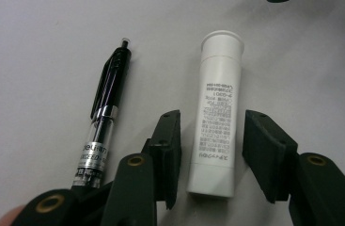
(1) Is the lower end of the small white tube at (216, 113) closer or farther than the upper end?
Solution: Closer.
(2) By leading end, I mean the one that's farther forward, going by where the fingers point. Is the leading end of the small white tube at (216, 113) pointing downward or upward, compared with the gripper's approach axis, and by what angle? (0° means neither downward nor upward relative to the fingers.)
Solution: Upward by 47°.
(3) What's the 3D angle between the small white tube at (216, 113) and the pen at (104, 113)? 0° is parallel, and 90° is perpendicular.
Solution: 9°.
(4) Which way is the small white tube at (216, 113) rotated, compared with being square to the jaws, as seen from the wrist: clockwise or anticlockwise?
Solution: Clockwise.
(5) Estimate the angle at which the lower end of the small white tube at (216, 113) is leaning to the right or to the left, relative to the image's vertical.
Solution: To the left by 6°.
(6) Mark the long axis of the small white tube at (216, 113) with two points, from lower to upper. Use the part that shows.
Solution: (207, 194) and (225, 31)
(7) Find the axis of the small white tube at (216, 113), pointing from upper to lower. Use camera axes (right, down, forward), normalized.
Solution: [-0.19, 0.89, -0.41]
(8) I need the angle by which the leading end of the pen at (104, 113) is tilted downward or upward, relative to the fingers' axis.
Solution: Upward by 43°.
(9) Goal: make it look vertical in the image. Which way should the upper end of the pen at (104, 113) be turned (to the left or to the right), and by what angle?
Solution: Turn it to the left by 13°.
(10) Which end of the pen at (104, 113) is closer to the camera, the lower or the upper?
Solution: The lower end.
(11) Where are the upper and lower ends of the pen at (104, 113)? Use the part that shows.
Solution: (122, 37) and (85, 195)
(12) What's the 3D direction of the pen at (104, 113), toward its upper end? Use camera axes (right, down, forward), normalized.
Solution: [0.04, -0.87, 0.49]
